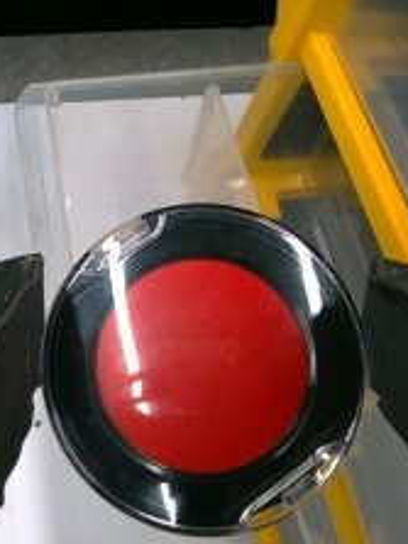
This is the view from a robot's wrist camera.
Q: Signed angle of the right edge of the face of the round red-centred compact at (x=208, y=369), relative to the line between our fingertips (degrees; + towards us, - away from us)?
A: 3
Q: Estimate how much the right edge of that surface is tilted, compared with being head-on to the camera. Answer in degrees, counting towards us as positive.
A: -4
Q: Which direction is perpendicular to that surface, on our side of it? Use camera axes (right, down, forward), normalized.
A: x=0.06, y=-0.24, z=-0.97
